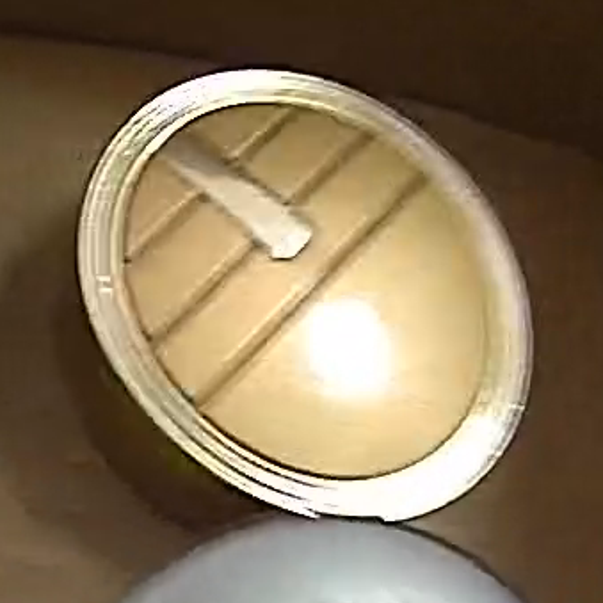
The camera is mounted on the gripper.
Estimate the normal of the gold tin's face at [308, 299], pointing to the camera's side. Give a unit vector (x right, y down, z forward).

x=0.32, y=-0.34, z=-0.88

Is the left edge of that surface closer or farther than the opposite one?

Closer.

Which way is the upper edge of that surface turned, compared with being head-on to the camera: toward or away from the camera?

Away from the camera.

